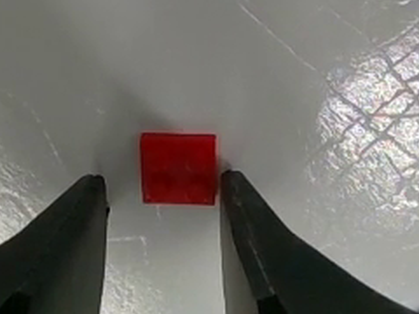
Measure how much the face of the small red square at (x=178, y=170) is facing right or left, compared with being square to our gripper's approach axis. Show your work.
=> Normal (right, down, forward): x=-0.04, y=0.50, z=-0.87
Fingers: x=-0.02, y=-0.82, z=0.58
Result: 4 deg left.
